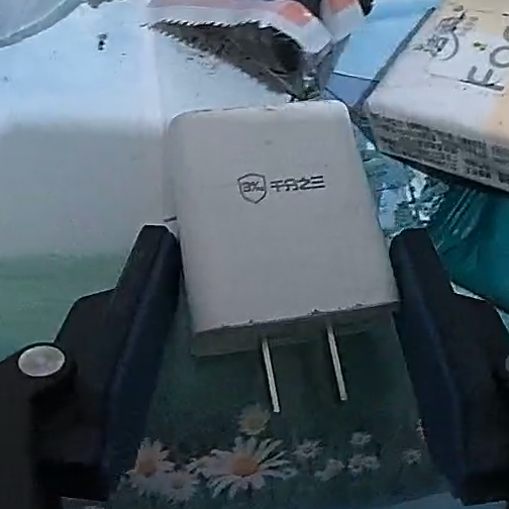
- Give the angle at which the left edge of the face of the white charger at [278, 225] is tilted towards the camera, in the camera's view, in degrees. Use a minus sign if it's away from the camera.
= 6
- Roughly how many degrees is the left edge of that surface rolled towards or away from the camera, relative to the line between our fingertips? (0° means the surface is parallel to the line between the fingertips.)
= 5° towards.
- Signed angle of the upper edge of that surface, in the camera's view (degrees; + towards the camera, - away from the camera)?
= -20
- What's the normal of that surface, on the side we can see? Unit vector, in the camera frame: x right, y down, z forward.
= [0.07, -0.30, -0.95]
